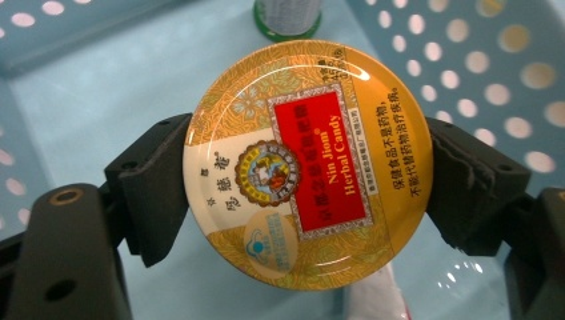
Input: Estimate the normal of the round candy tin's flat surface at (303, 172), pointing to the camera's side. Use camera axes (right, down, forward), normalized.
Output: [-0.01, -0.03, -1.00]
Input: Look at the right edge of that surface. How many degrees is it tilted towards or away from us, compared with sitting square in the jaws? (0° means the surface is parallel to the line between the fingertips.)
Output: 1 degree towards us
